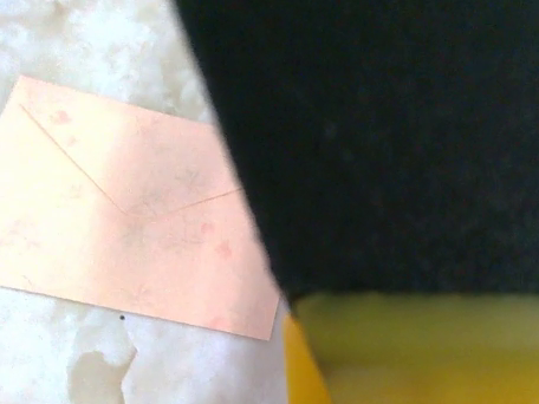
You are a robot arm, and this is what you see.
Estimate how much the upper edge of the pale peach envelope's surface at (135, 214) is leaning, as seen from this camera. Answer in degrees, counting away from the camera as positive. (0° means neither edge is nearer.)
23
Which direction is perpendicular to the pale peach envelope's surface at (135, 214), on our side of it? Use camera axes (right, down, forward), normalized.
x=0.00, y=-0.40, z=-0.92
